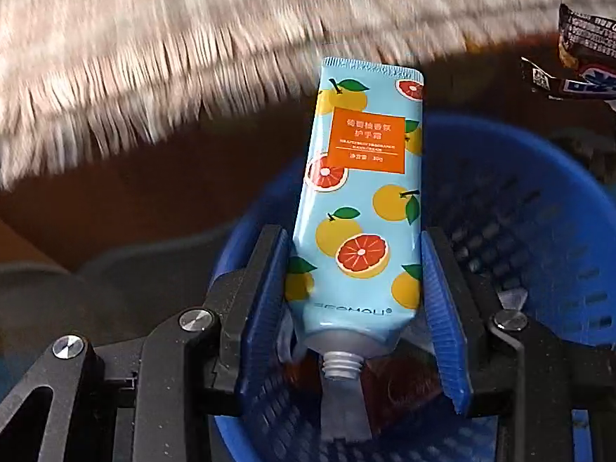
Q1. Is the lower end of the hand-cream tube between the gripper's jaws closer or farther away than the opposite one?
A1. closer

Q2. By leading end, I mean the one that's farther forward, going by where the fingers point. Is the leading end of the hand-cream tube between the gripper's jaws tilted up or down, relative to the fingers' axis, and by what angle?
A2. 40 degrees up

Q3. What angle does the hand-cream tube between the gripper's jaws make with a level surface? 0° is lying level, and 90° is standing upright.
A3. 5 degrees

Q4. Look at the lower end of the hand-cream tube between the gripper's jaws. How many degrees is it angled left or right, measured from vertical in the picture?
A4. 5 degrees left

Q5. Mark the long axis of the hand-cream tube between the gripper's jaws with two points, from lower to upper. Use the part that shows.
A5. (343, 382) and (372, 60)

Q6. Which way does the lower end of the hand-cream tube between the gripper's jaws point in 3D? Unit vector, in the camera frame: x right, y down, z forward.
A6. (-0.14, 0.92, -0.35)

